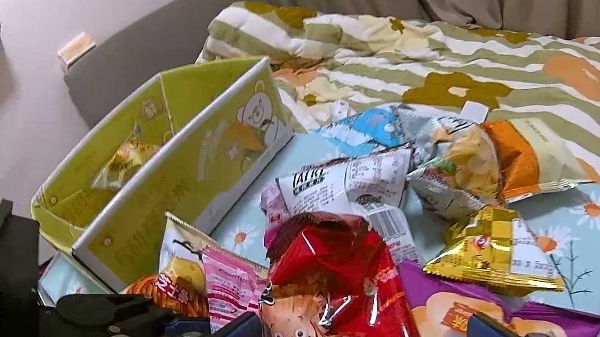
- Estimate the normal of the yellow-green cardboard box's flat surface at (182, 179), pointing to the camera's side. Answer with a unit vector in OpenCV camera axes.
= (0.82, 0.22, -0.53)
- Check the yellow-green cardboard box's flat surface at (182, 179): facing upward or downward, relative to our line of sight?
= Downward
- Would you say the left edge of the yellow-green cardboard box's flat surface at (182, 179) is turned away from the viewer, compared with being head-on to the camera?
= No
